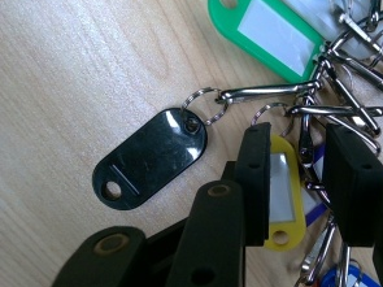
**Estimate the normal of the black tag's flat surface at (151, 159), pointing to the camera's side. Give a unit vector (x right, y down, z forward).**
(-0.16, 0.20, -0.97)

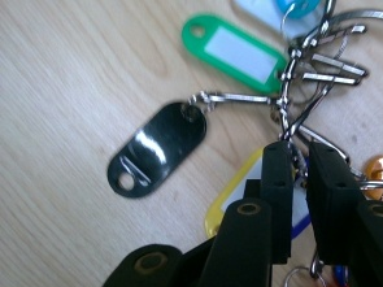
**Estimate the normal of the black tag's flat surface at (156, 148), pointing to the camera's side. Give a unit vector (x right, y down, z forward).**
(-0.19, -0.06, -0.98)

